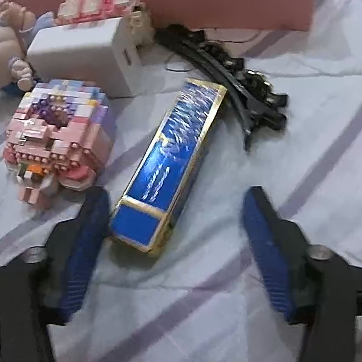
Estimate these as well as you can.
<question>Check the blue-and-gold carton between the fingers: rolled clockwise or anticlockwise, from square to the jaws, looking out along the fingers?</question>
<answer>clockwise</answer>
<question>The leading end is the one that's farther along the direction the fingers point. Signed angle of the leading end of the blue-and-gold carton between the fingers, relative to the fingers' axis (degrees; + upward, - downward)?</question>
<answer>43</answer>
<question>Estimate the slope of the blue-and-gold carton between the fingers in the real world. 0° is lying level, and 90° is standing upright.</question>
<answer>1°</answer>
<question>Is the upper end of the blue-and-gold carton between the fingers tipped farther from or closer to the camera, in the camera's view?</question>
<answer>farther from the camera</answer>
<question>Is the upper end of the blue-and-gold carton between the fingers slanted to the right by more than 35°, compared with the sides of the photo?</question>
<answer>no</answer>
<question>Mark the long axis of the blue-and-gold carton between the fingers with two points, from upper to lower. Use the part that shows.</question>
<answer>(207, 79) and (134, 247)</answer>
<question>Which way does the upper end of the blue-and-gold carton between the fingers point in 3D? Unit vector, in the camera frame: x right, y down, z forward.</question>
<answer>(0.36, -0.87, 0.33)</answer>
